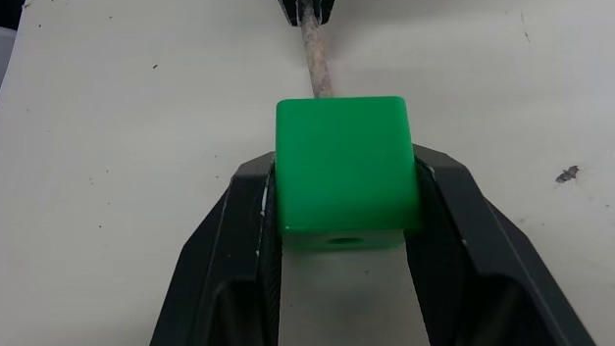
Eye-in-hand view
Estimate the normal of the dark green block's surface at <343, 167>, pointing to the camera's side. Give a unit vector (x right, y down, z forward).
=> [-0.05, -0.32, -0.95]
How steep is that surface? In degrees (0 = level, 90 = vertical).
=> 1 degree
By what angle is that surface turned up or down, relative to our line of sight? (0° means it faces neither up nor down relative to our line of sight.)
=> 20 degrees up
